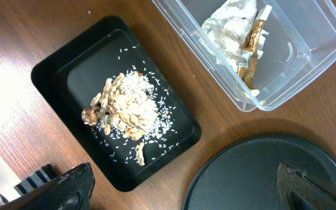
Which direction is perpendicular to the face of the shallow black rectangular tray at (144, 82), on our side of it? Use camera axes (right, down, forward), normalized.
x=-0.03, y=0.03, z=-1.00
